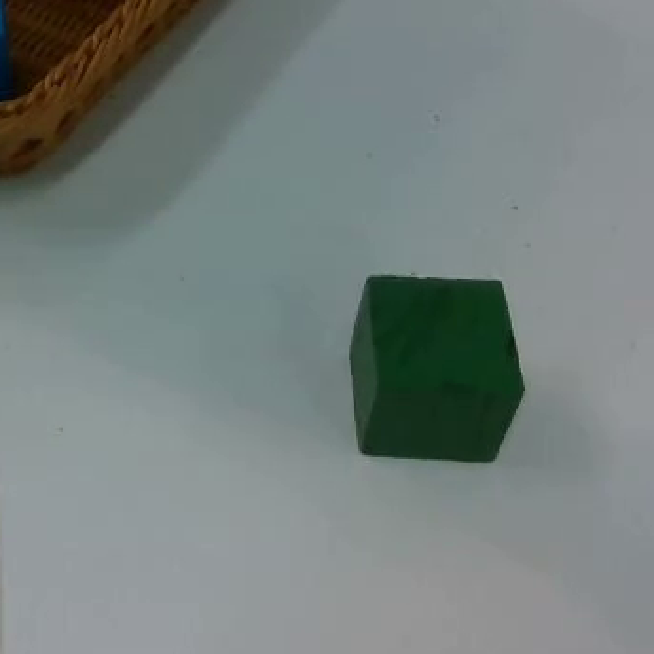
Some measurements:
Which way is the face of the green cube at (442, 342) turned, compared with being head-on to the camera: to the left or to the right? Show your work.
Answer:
Normal (right, down, forward): (0.10, -0.59, -0.80)
Result: To the right
